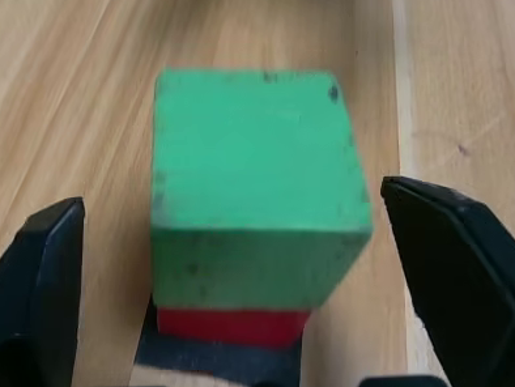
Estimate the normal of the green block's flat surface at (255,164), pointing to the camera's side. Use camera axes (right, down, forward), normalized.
x=0.15, y=-0.55, z=-0.82
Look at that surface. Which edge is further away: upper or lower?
Upper
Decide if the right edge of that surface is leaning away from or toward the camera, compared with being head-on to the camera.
Away
